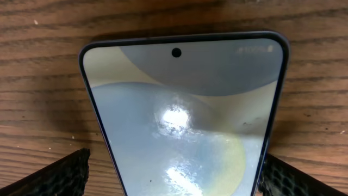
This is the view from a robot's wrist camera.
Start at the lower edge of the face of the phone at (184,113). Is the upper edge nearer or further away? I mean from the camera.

Nearer.

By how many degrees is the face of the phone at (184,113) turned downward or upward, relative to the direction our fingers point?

2° downward.

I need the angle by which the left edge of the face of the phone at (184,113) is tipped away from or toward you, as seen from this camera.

2° away from me.

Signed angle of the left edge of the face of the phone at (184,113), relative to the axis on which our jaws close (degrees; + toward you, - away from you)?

-4

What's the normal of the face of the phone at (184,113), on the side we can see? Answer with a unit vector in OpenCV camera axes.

x=-0.08, y=0.46, z=-0.88

